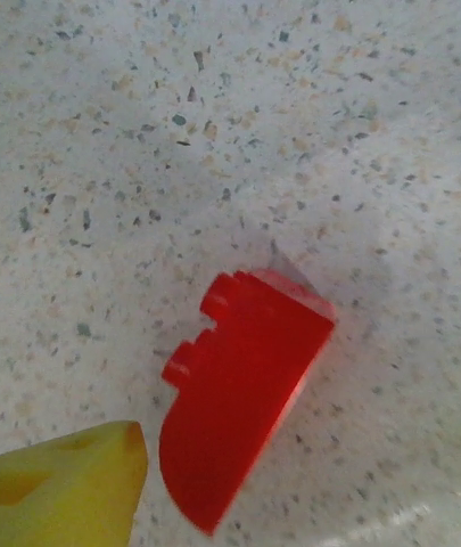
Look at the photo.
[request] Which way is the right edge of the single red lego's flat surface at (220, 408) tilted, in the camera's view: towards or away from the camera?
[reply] towards
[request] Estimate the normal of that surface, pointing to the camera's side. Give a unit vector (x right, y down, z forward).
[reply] (-0.28, 0.05, -0.96)
